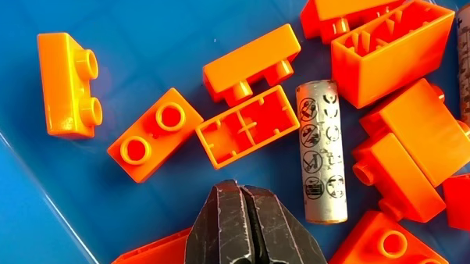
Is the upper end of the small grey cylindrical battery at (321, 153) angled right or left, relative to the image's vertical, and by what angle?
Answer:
Left by 4°
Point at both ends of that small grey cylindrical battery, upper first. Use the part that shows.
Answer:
(316, 81) and (326, 223)
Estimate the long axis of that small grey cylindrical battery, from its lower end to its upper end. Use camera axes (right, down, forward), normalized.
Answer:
[-0.08, -0.98, 0.18]
